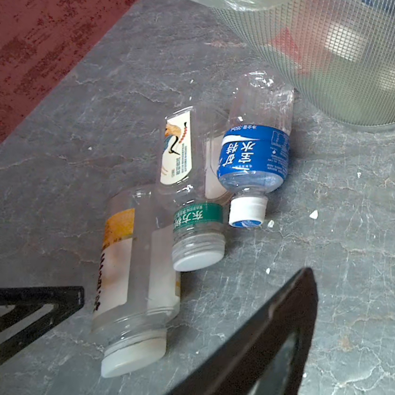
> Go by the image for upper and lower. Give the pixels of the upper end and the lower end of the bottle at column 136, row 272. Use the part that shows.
column 139, row 185 and column 133, row 370
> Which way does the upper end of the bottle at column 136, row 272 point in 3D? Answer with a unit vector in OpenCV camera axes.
(-0.11, -0.91, 0.39)
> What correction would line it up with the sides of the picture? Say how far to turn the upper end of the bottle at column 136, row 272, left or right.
Turn it left by 2°
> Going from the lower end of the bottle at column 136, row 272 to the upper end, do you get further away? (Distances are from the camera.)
Yes
